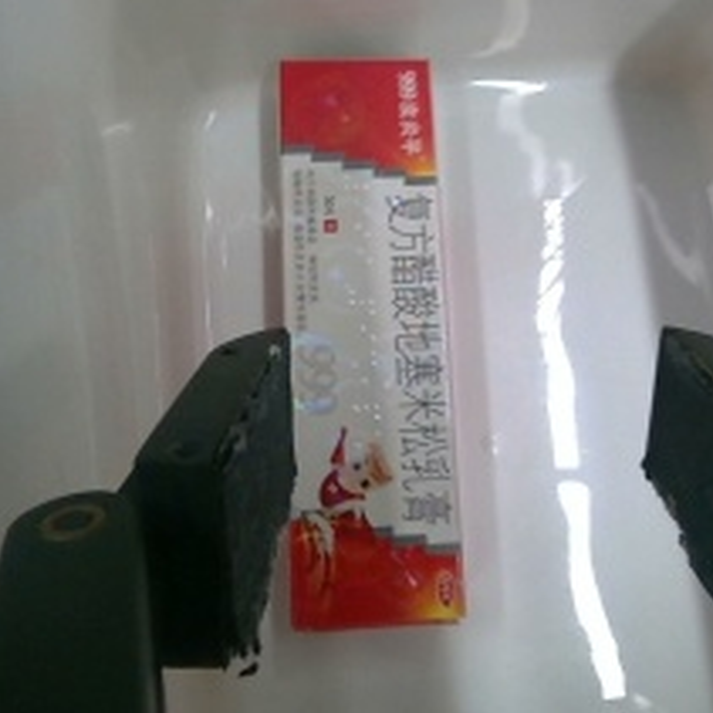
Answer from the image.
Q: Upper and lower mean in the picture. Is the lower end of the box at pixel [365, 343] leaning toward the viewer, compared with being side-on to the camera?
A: Yep.
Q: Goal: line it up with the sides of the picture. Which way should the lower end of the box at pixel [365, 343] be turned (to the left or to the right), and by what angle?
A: Turn it 3° left.
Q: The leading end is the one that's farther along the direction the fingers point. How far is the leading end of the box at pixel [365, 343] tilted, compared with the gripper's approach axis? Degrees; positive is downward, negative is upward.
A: -62
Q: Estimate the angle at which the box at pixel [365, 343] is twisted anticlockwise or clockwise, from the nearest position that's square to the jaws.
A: 4° anticlockwise.
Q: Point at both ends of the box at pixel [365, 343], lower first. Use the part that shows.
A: [379, 626] and [352, 59]
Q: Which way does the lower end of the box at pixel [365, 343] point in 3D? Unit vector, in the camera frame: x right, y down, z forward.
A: [0.04, 0.99, -0.17]
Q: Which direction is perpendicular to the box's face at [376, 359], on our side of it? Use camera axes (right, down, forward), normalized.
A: [-0.03, -0.16, -0.99]
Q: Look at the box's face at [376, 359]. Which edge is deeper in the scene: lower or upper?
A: Upper.
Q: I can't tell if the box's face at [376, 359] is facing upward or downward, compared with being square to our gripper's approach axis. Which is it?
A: Up.
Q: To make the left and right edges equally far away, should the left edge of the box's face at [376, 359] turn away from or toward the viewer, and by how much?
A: 0°.
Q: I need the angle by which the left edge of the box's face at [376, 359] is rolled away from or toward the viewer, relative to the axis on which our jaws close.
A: 2° toward.
